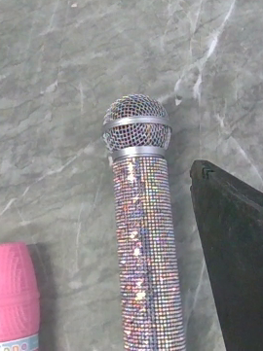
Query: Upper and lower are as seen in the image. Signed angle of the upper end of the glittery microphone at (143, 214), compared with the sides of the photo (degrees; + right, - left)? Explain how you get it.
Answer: Ends: upper (133, 95); lower (154, 350)
Result: -5
